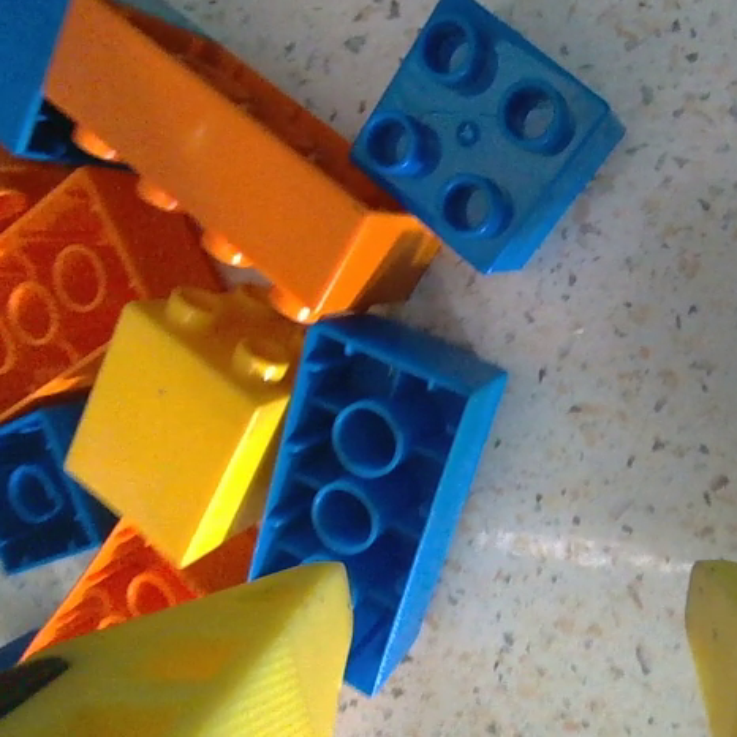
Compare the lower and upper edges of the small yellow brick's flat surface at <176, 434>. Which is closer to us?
Upper
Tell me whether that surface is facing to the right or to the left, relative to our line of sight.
Left
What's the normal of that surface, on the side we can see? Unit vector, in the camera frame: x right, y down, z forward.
(-0.49, 0.18, -0.85)
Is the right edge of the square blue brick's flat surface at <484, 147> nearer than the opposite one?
Yes
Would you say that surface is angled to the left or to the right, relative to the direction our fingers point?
Left
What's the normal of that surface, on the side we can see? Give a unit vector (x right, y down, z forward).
(-0.46, 0.19, -0.87)
